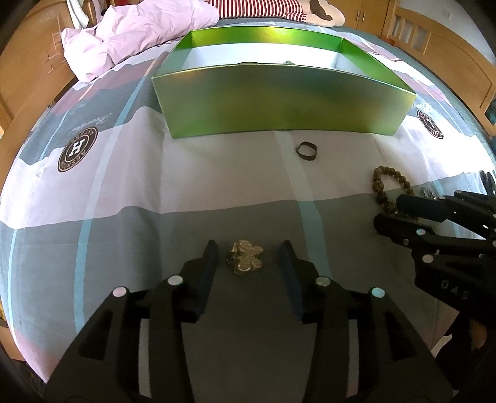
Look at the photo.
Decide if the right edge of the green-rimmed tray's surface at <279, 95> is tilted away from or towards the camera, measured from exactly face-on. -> away
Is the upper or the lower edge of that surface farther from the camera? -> lower
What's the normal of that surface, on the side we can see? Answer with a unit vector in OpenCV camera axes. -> [0.10, 0.88, -0.46]
